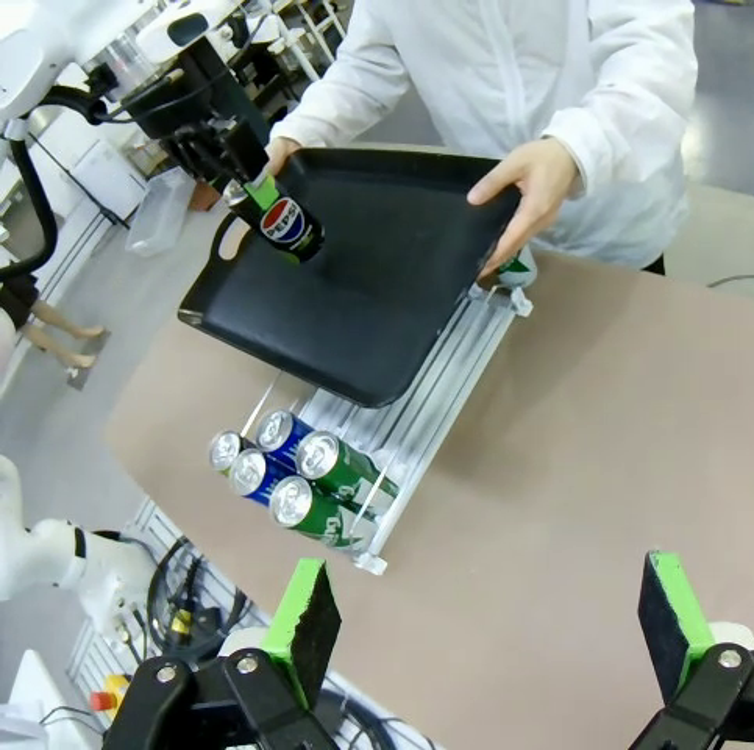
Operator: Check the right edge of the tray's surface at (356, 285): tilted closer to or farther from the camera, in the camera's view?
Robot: closer
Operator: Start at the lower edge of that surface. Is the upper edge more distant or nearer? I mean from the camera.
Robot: more distant
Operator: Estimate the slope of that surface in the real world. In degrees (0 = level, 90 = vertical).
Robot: 7 degrees
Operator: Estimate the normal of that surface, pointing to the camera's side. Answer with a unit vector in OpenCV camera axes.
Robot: x=-0.53, y=-0.38, z=-0.76
